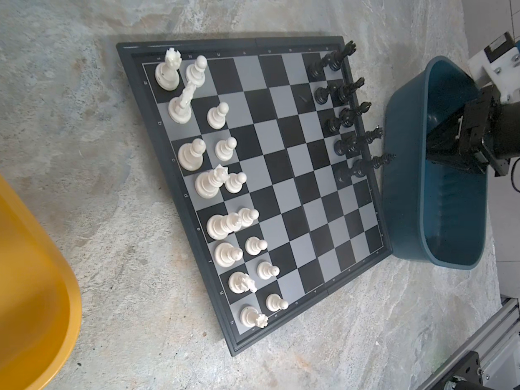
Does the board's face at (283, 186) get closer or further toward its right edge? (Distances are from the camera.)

further

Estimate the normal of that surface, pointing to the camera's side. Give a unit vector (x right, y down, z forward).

x=0.51, y=-0.21, z=-0.84

